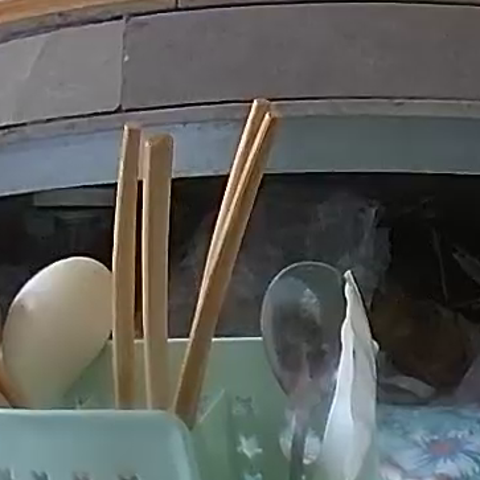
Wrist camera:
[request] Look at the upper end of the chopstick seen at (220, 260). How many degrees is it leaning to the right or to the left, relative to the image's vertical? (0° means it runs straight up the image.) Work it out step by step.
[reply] Ends: upper (271, 101); lower (181, 422)
Result: right by 16°
